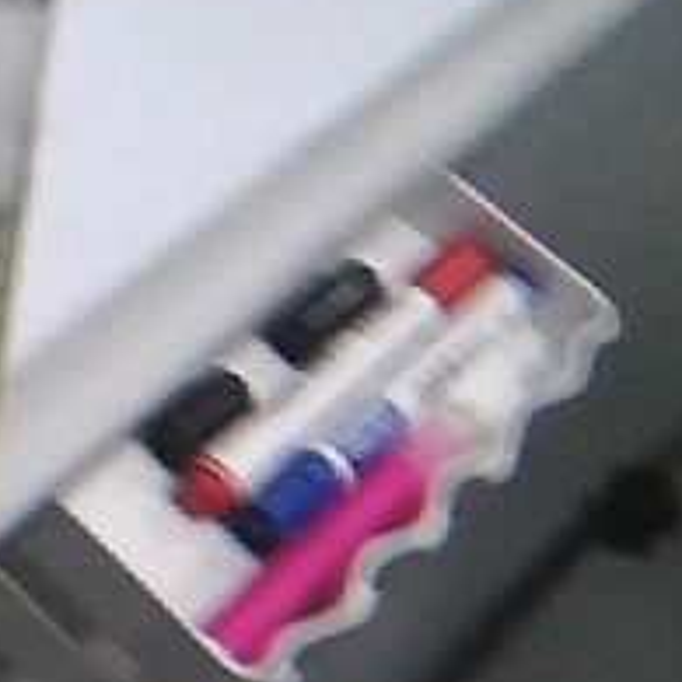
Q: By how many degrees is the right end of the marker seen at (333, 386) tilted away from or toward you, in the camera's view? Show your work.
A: Ends: right (490, 253); left (185, 511)
Axis, left to right (right, down, forward): [0.51, -0.45, 0.73]
Result: 46 deg away.
